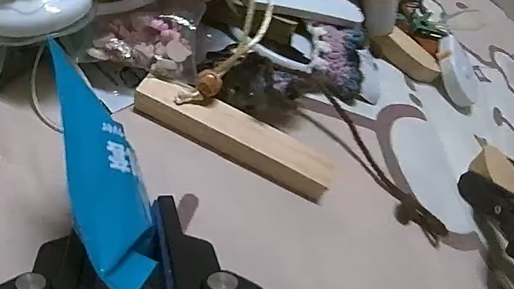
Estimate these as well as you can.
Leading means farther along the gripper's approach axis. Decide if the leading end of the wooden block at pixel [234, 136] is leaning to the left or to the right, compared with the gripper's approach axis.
Left
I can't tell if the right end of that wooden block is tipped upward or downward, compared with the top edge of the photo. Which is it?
Down
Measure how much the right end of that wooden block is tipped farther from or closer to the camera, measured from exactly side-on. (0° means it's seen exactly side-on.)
4 degrees farther
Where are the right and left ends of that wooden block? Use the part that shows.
[331, 183] and [136, 90]
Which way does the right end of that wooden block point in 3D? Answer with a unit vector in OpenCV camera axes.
x=0.90, y=0.42, z=0.12
